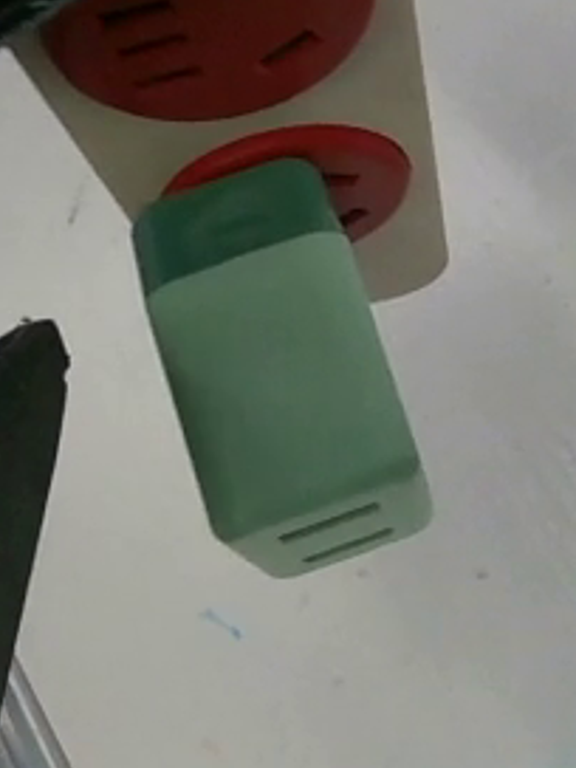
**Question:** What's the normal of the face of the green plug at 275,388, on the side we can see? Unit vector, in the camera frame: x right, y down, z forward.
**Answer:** [-0.17, -0.13, -0.98]

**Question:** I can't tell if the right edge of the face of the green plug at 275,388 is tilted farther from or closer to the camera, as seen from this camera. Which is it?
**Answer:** closer

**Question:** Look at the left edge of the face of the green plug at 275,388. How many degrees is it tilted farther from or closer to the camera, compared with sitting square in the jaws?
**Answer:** farther by 6 deg

